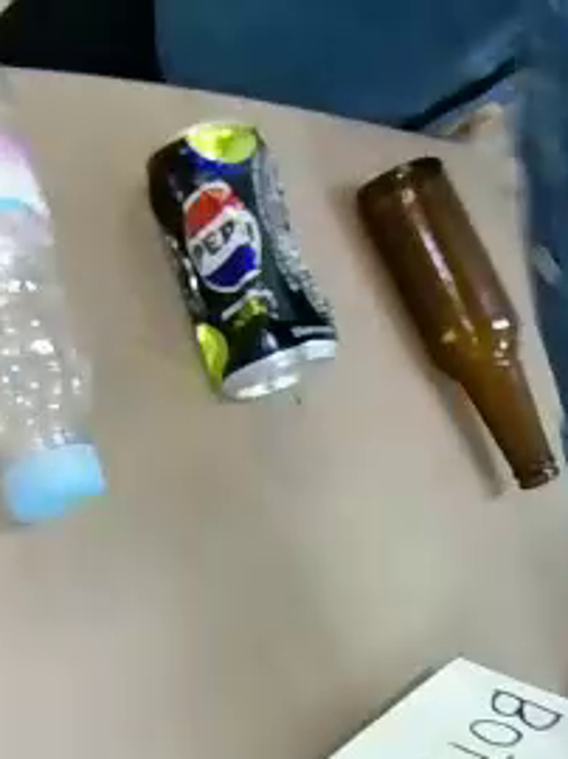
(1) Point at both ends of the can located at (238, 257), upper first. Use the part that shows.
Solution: (191, 127) and (283, 389)
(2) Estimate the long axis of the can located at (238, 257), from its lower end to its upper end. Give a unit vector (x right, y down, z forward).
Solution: x=-0.32, y=-0.92, z=0.23
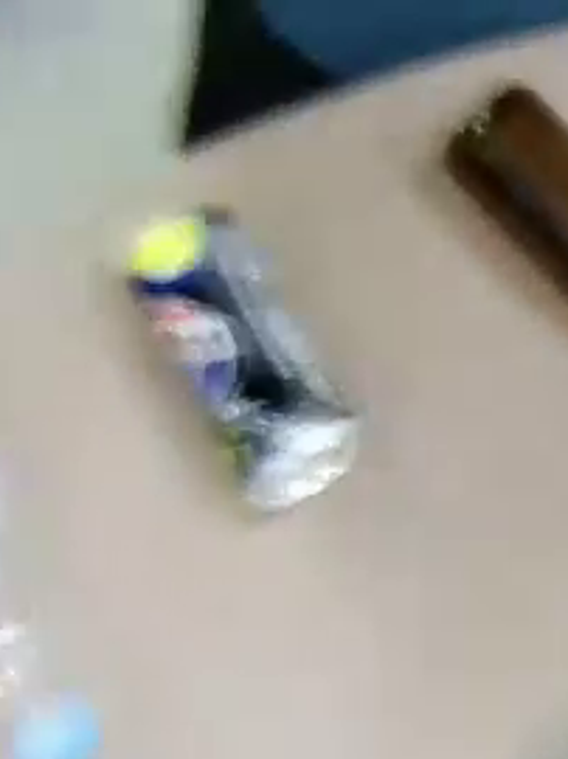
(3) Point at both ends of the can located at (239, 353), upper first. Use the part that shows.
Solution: (161, 215) and (323, 489)
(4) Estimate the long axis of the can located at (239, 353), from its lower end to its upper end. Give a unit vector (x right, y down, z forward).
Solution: x=-0.52, y=-0.79, z=0.33
